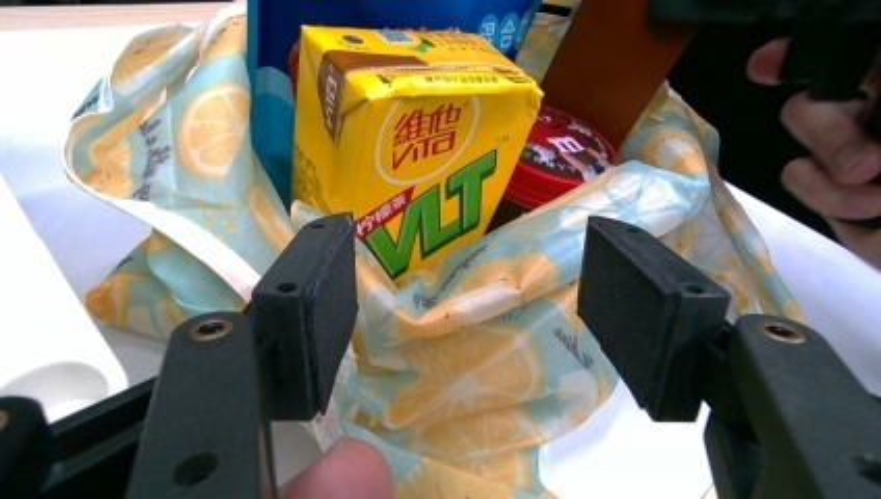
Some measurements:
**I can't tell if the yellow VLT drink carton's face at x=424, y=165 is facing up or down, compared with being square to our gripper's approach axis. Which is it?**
Down.

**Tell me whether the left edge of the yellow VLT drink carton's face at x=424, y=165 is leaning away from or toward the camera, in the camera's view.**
Toward.

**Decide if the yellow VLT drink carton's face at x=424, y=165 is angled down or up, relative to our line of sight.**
Down.

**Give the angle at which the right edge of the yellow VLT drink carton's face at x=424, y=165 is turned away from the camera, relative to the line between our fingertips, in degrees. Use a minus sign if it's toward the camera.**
31

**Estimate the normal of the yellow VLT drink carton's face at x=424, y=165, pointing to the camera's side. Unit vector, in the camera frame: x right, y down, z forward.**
(0.52, 0.65, -0.56)

